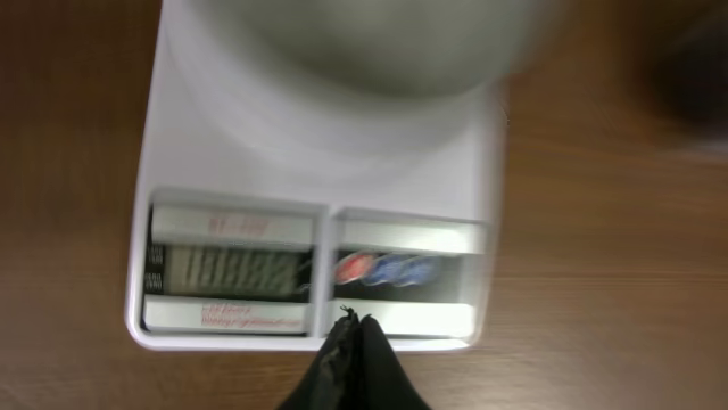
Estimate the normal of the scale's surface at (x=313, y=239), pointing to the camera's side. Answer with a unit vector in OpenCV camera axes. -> (0.23, 0.00, -0.97)
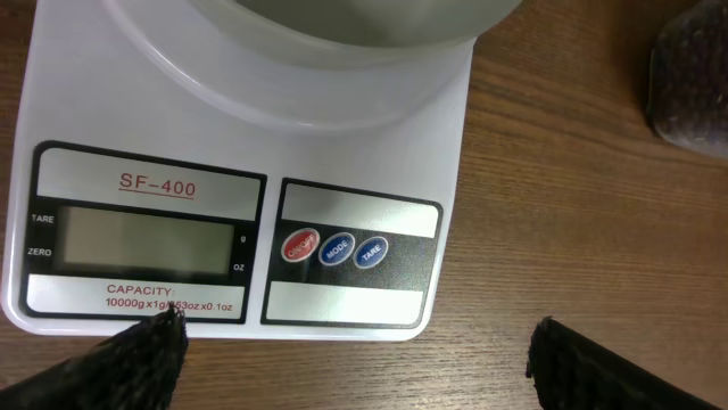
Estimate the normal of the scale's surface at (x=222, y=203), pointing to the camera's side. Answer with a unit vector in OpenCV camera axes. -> (0.32, 0.11, -0.94)
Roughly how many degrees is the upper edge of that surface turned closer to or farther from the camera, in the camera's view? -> 6° closer to the camera.
